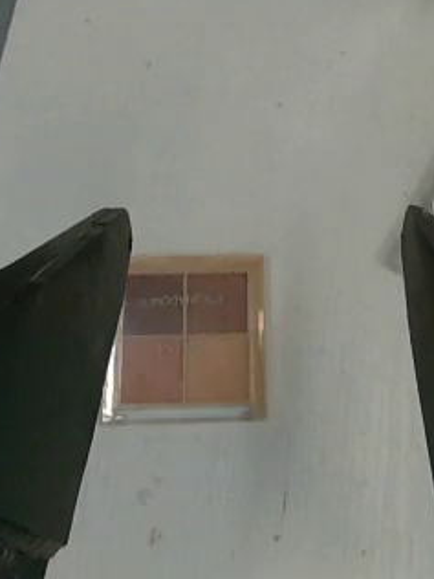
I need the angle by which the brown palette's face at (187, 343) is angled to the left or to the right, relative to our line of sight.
4° to the left.
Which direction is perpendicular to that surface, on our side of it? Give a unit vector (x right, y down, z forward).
[-0.03, -0.12, -0.99]
